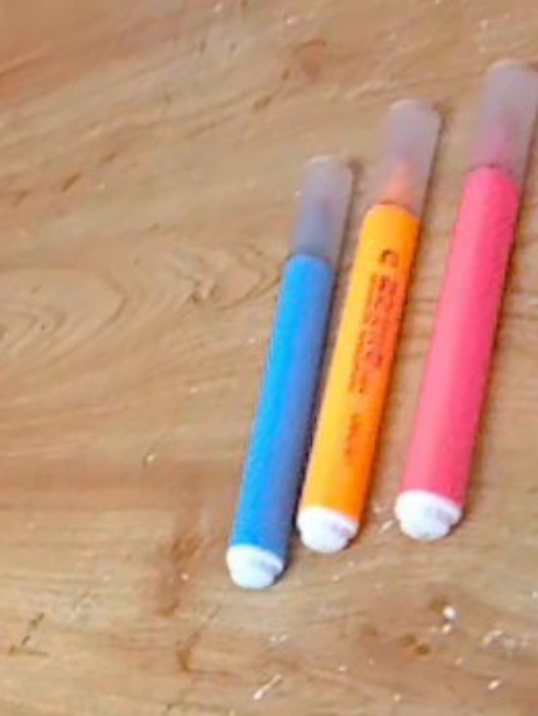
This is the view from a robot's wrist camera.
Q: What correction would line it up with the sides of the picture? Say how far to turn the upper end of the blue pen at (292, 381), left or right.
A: turn it left by 10°
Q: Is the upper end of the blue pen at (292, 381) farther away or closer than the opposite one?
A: farther away
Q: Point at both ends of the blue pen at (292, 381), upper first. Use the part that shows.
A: (333, 159) and (254, 589)
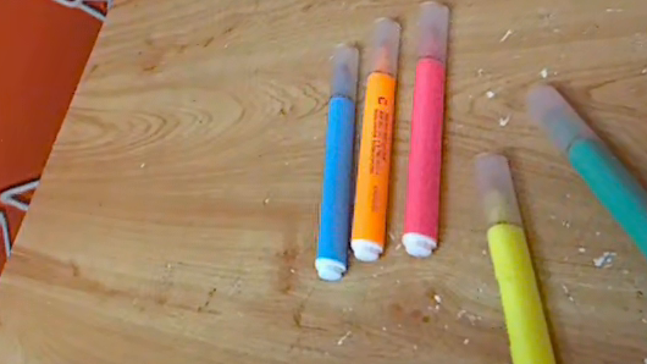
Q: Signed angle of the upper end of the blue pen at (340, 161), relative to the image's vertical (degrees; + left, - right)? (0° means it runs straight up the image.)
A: -4
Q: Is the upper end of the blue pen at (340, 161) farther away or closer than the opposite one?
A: farther away
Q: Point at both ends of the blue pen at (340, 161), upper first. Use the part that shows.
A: (347, 44) and (332, 280)
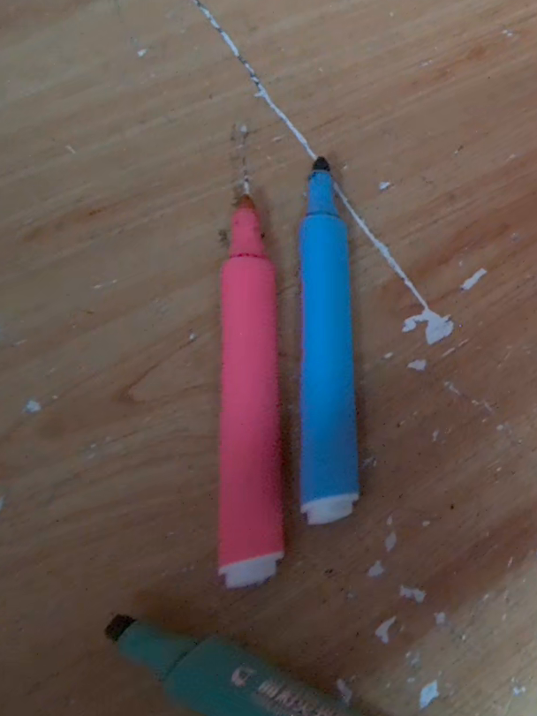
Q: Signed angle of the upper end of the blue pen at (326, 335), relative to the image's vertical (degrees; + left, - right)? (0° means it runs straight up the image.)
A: 2
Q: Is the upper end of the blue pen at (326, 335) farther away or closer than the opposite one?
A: farther away
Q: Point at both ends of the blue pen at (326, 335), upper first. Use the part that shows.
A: (320, 157) and (331, 521)
